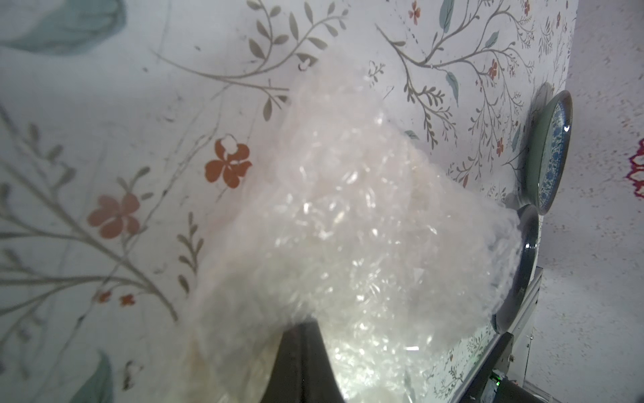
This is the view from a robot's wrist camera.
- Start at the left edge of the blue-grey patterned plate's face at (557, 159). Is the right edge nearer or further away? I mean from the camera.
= Further away.
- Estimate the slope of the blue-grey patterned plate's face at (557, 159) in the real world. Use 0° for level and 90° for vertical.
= 5 deg.
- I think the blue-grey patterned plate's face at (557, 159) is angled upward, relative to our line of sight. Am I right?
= No.
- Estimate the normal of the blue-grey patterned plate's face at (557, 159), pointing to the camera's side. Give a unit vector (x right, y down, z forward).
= (0.57, 0.23, -0.79)
